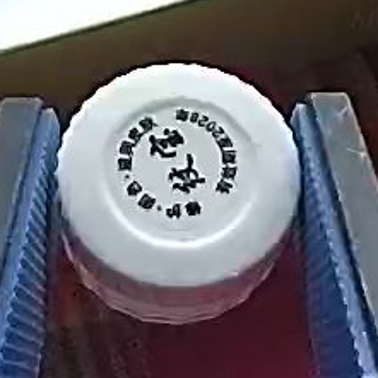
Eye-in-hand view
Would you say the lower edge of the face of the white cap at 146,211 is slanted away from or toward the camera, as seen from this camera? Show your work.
Normal (right, down, forward): x=0.08, y=-0.27, z=-0.96
Result: toward
